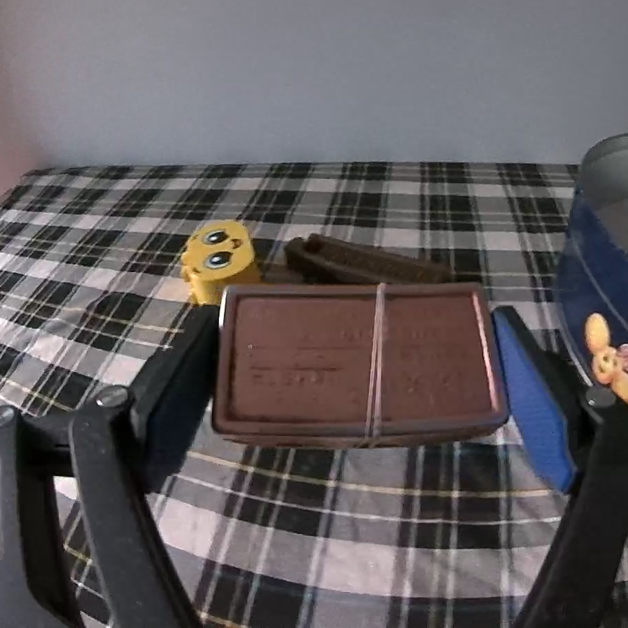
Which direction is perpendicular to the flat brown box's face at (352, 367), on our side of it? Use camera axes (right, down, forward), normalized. x=-0.06, y=-0.42, z=-0.91
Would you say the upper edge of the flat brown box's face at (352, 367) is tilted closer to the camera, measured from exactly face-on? No
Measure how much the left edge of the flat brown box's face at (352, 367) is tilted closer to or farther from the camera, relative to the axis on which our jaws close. 1° closer
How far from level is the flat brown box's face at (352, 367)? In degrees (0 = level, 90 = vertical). 20°
